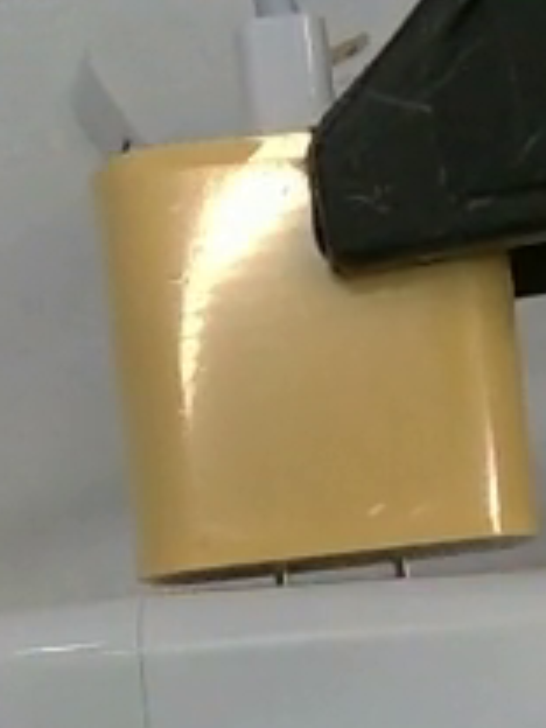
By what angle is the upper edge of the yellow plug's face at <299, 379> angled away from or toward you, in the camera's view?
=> Away by 8 degrees.
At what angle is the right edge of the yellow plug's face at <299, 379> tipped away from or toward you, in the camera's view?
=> Toward by 3 degrees.
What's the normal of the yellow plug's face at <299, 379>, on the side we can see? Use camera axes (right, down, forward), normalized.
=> x=-0.08, y=-0.14, z=-0.99
